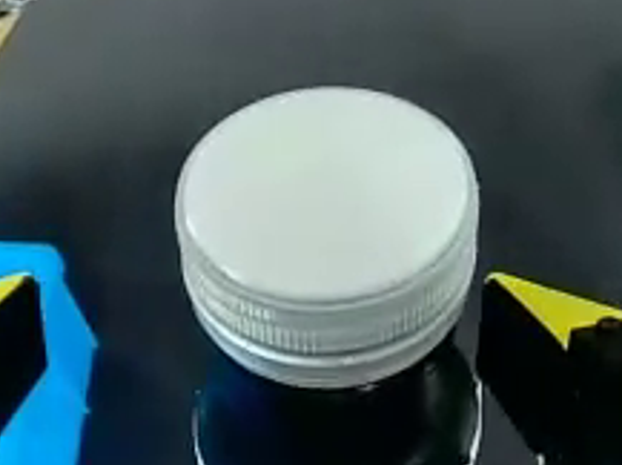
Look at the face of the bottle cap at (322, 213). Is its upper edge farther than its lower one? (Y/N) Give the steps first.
Normal (right, down, forward): [-0.07, -0.55, -0.83]
Result: Y

